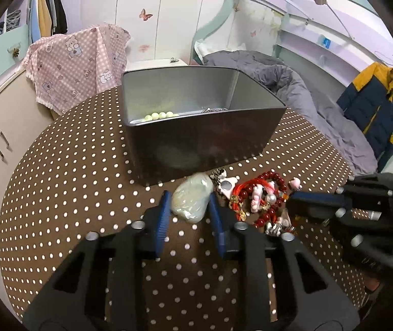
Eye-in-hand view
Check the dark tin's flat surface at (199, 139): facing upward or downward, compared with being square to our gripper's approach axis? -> Downward
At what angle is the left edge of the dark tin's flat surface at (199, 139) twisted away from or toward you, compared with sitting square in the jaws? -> 21° toward me
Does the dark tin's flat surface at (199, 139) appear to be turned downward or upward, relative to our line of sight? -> Downward
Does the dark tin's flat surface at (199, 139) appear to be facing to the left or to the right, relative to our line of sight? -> To the right
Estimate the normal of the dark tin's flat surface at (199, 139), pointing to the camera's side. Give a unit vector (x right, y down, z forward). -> (0.38, 0.77, -0.51)
